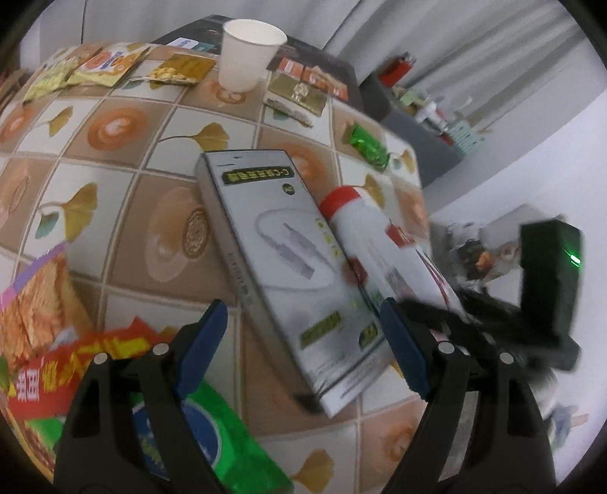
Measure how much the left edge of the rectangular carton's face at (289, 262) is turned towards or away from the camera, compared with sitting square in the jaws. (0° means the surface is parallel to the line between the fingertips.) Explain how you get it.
Normal (right, down, forward): [0.50, -0.40, -0.77]
Line between the fingertips: [1.00, 0.01, 0.01]
Result: towards by 30 degrees
